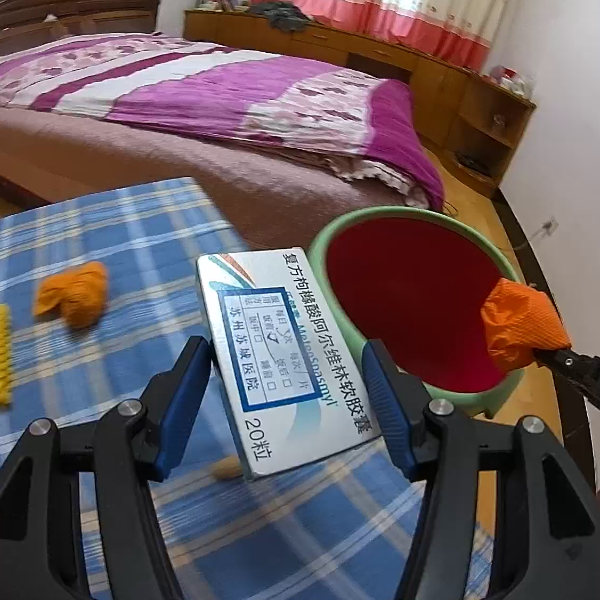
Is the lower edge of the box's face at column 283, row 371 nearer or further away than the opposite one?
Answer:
Nearer
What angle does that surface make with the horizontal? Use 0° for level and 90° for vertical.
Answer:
8 deg
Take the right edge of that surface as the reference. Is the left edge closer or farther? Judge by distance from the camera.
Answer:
Closer
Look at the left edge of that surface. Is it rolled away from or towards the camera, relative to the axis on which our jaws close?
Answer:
Towards the camera
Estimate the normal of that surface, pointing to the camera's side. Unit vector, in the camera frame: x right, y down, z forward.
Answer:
[0.26, -0.55, -0.79]
